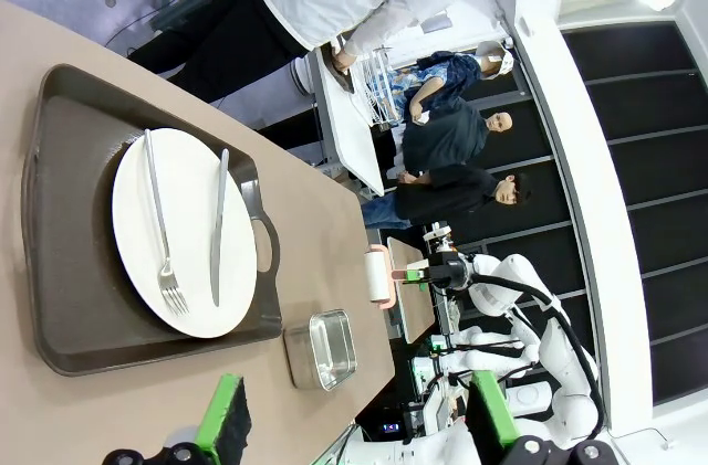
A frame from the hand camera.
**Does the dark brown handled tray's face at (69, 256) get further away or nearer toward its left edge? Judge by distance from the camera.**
nearer

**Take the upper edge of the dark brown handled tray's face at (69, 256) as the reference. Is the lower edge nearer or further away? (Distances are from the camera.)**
nearer

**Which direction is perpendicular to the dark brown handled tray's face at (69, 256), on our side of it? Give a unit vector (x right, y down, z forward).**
(0.90, -0.24, -0.35)

